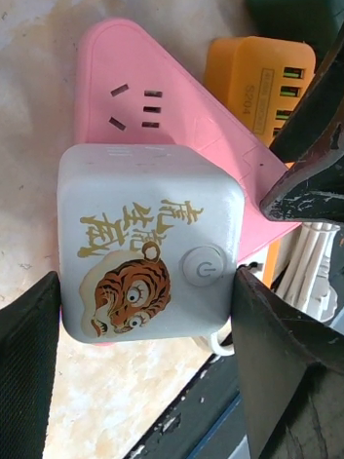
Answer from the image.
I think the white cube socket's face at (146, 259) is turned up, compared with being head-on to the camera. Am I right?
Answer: No.
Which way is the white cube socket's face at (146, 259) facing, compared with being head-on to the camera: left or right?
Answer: Right.
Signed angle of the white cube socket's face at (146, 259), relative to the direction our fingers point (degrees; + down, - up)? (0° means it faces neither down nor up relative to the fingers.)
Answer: -29
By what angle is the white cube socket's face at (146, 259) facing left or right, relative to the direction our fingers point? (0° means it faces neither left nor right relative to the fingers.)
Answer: 12° right.
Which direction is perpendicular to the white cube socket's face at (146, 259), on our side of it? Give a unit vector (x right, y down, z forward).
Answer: x=0.23, y=0.37, z=-0.90
